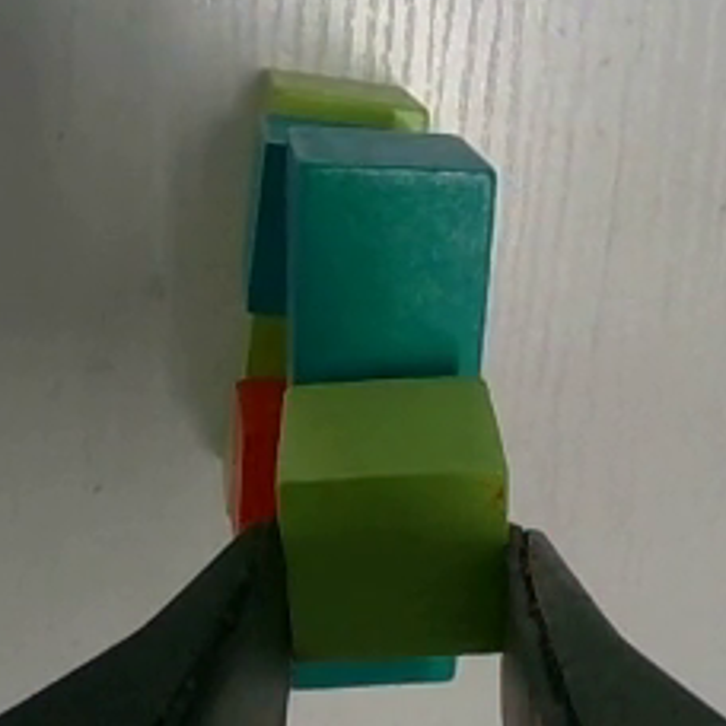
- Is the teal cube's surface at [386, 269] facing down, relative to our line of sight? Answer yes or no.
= Yes.
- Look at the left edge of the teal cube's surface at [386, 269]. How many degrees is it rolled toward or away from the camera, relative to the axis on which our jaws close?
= 10 degrees toward.
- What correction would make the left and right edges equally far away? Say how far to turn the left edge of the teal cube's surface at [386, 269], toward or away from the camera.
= Turn it 7 degrees away from the camera.
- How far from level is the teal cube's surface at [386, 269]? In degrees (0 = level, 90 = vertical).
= 3 degrees.
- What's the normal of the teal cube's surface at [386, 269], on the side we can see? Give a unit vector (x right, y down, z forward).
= [0.10, 0.33, -0.94]
